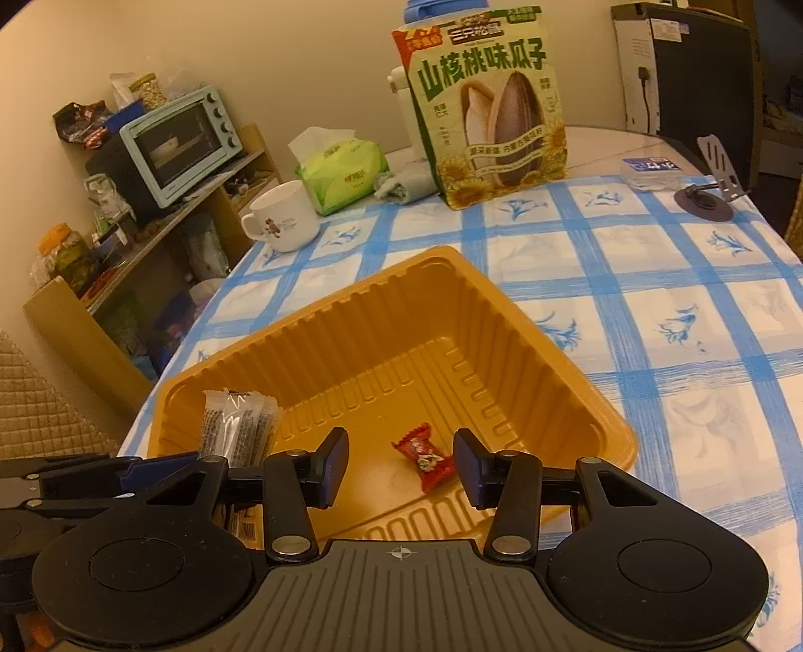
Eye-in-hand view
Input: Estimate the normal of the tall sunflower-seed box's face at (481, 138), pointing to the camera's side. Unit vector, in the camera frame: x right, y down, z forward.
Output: (0.24, 0.62, -0.75)
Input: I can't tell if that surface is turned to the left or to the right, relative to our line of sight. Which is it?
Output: right
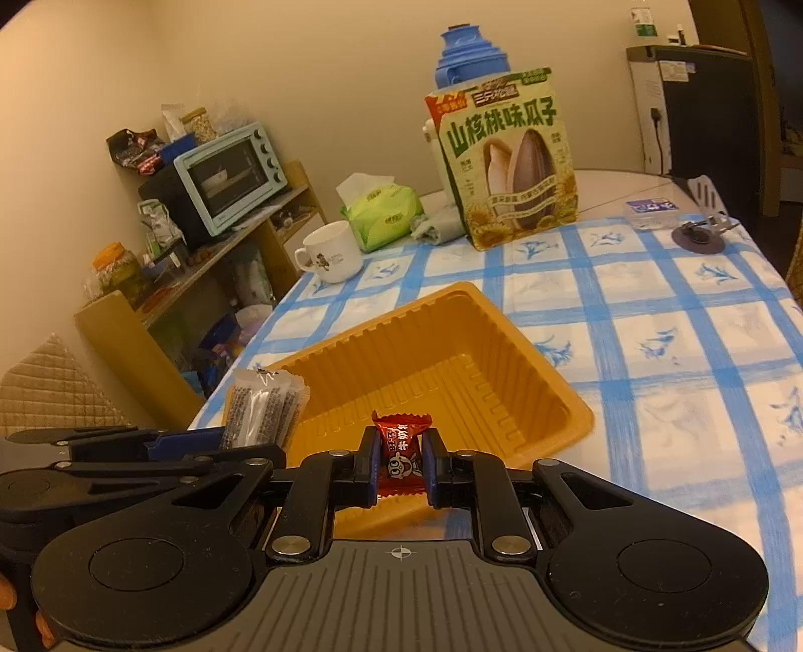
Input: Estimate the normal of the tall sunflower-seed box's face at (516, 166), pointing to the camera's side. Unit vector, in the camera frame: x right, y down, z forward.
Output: (0.16, 0.54, -0.82)
